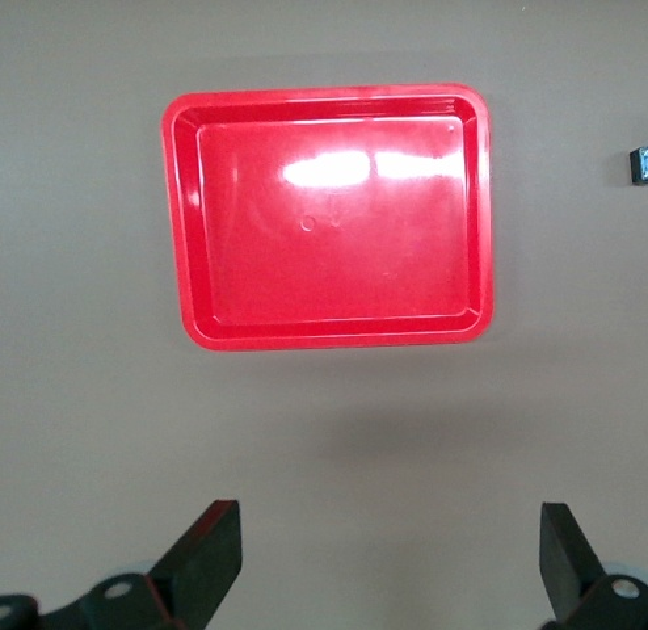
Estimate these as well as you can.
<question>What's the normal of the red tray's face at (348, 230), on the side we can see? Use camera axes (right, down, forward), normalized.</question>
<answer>[-0.18, 0.15, -0.97]</answer>
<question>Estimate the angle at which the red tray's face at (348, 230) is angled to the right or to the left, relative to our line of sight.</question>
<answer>Left by 8°</answer>
